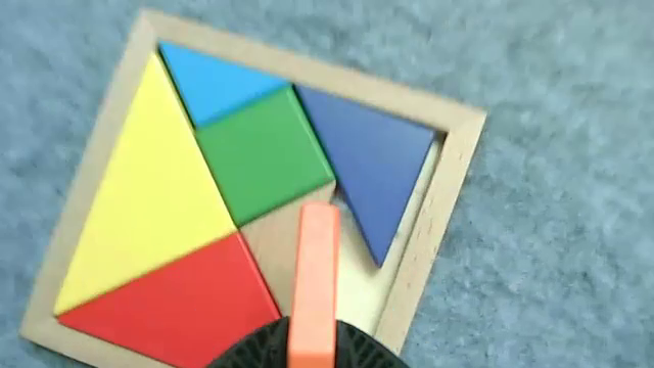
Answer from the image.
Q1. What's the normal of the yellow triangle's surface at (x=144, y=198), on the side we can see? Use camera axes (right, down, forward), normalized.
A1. x=-0.15, y=-0.18, z=-0.97

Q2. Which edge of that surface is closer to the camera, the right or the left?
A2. right

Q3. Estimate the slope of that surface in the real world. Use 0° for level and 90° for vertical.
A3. 1 degree

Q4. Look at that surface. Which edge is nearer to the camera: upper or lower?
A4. lower

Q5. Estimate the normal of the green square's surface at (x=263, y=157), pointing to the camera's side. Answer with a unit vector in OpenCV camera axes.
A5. x=-0.14, y=-0.21, z=-0.97

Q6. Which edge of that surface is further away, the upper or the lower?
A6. upper

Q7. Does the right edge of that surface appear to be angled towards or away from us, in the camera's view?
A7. towards

